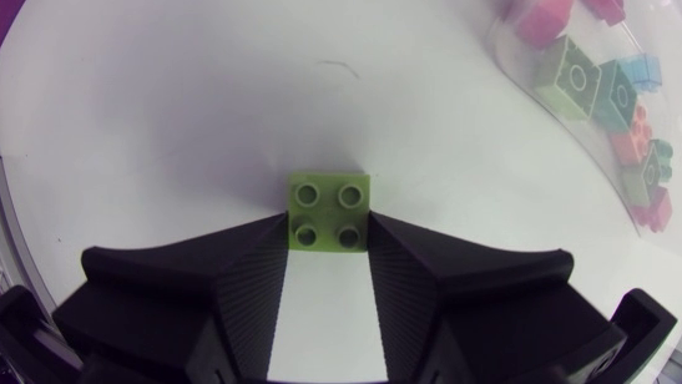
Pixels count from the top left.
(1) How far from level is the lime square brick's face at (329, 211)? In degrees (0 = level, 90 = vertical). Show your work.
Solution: Normal (right, down, forward): (-0.03, 0.13, -0.99)
Up: (0.00, 0.13, -0.99)
Result: 2°
